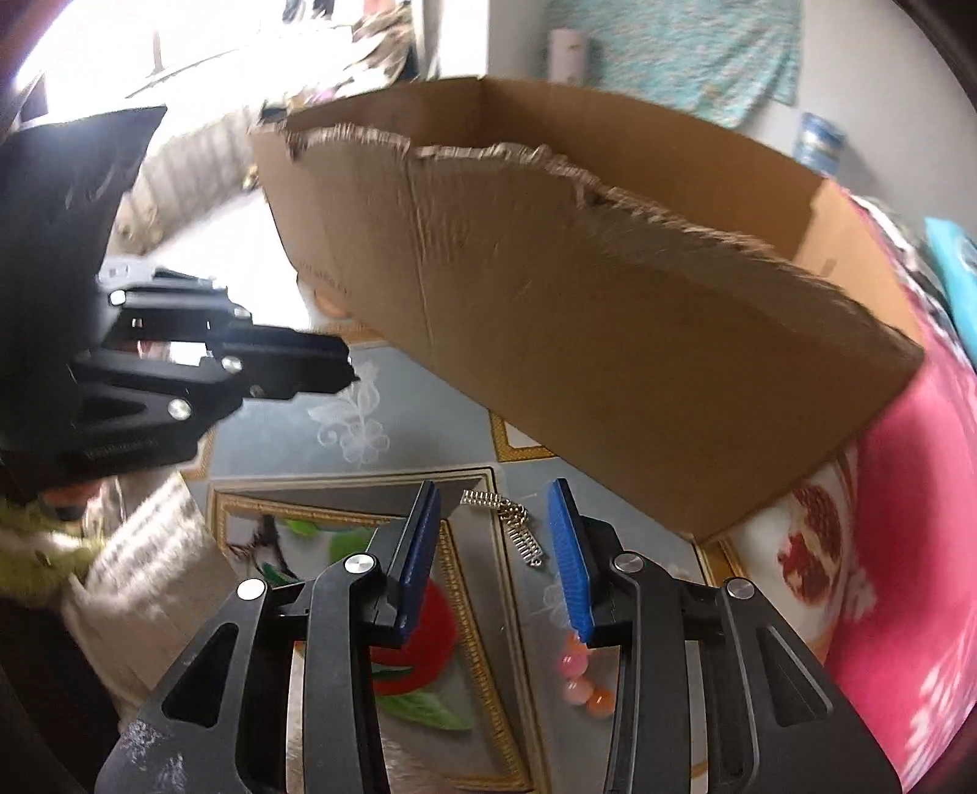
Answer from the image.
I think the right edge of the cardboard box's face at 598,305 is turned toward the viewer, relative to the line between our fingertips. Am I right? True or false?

true

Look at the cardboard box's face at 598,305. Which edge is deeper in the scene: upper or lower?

the lower edge

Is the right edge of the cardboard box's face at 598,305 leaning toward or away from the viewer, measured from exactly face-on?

toward the viewer

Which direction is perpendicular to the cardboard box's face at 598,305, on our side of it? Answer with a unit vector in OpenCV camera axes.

x=-0.63, y=0.64, z=-0.44

